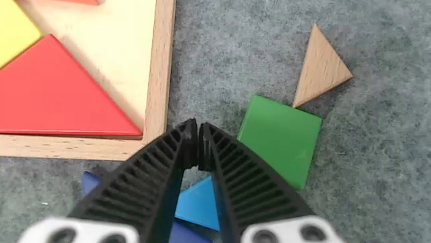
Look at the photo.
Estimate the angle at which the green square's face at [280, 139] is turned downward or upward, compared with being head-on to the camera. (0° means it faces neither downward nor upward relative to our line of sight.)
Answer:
6° up
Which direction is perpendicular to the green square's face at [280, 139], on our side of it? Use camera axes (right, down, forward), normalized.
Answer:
x=0.01, y=-0.15, z=-0.99
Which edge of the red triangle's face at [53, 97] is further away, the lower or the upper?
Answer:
upper
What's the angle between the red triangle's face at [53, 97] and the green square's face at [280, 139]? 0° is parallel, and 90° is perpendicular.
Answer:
4°
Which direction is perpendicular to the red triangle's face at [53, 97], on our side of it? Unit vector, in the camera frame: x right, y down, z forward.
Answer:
x=0.07, y=-0.12, z=-0.99
